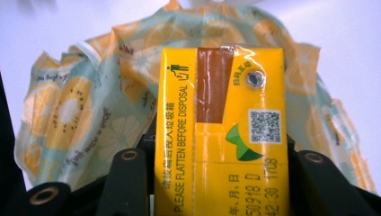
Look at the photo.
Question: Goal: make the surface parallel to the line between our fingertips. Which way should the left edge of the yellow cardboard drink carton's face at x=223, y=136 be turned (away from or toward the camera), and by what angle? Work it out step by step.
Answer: Normal (right, down, forward): (-0.06, -0.11, -0.99)
Line between the fingertips: (1.00, 0.01, 0.01)
Result: turn it 4 deg toward the camera

